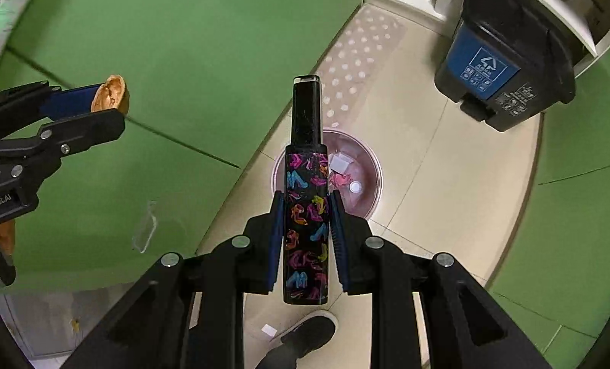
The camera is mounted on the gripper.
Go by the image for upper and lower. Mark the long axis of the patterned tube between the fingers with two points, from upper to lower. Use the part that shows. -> (x=306, y=76) and (x=306, y=305)
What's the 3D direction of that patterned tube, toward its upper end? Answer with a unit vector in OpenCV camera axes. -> [0.00, -0.97, 0.23]
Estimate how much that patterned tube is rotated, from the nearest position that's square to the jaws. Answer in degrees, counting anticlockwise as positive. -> 0
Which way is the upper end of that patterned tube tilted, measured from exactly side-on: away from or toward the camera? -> Away from the camera
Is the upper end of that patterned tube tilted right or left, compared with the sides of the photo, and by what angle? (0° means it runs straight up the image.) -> 0 degrees
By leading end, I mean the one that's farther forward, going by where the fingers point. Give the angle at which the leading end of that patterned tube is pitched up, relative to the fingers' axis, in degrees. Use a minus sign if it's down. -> 51
